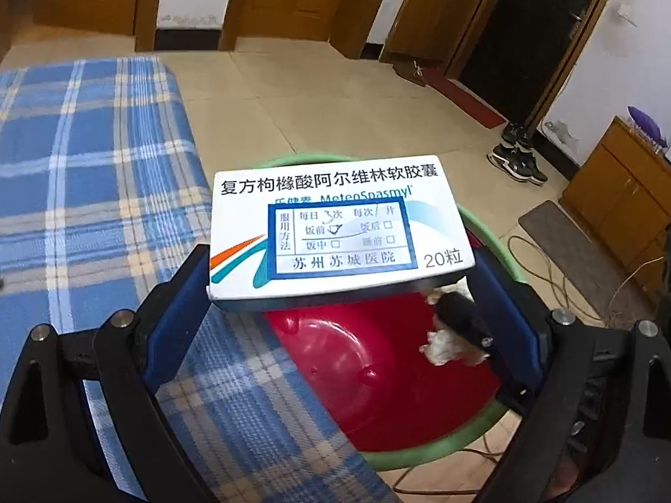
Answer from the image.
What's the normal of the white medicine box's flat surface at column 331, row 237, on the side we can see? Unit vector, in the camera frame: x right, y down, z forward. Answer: x=0.01, y=-0.34, z=-0.94
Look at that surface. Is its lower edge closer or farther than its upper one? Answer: closer
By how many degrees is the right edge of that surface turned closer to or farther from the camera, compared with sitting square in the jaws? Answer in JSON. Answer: {"direction": "farther", "degrees": 1}
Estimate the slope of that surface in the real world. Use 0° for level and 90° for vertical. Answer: 24 degrees
